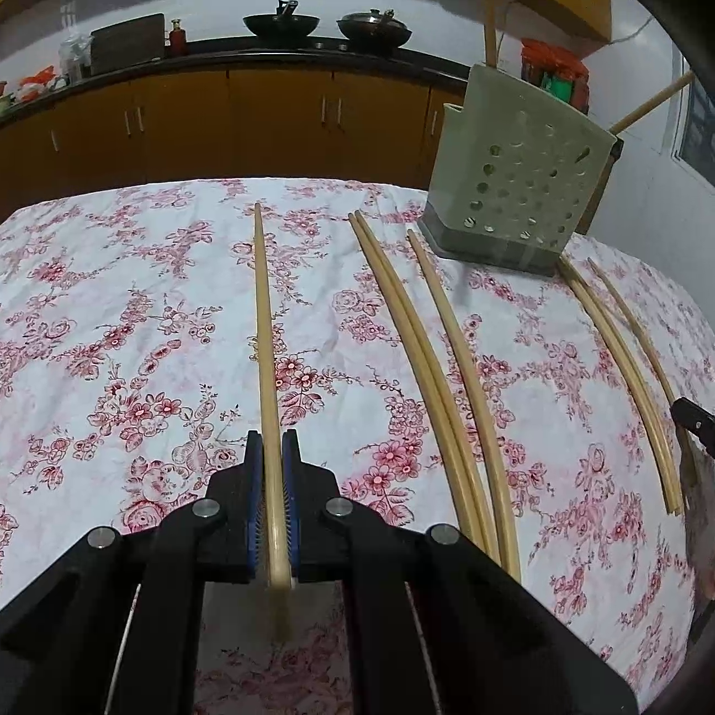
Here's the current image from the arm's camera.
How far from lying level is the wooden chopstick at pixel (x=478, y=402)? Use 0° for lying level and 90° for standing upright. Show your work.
Ends: upper (x=408, y=229); lower (x=510, y=584)
Axis, lower to upper (right, down, forward): [-0.11, -0.78, 0.61]
Up: [0.20, -0.62, -0.76]
Result: 0°
